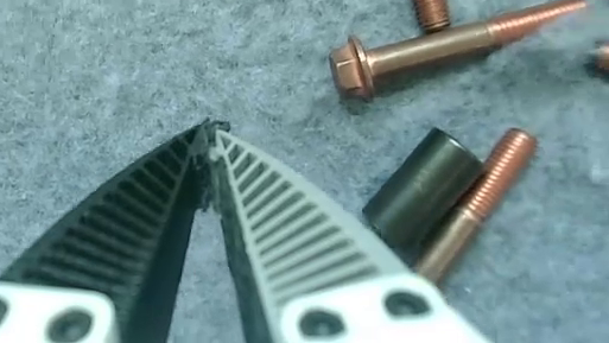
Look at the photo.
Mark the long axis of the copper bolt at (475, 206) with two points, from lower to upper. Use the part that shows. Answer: (425, 278) and (525, 132)
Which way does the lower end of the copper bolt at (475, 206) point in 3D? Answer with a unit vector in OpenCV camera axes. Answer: x=-0.57, y=0.81, z=0.08
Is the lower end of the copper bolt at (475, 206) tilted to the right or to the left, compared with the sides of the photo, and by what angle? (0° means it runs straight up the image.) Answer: To the left by 34°.
